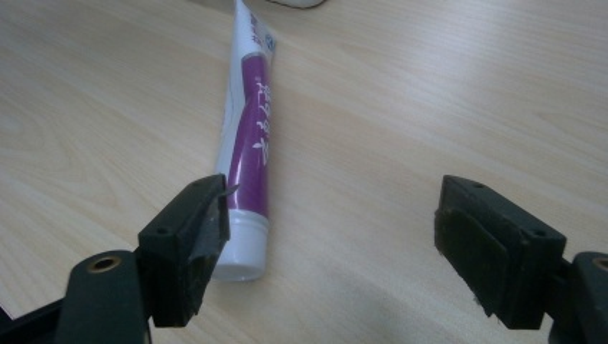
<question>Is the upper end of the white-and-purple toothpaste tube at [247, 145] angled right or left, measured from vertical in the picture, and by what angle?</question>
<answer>1 degree right.</answer>
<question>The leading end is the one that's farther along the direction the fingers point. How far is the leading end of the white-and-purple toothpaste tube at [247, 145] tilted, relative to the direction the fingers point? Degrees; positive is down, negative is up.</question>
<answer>-40</answer>
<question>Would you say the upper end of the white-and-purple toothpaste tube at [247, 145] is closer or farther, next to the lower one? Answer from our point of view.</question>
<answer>Farther.</answer>
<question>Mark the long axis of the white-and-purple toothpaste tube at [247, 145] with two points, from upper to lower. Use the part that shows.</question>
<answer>[250, 1] and [245, 280]</answer>
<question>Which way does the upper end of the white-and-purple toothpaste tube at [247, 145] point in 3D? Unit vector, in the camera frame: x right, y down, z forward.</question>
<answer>[-0.08, -0.84, 0.53]</answer>
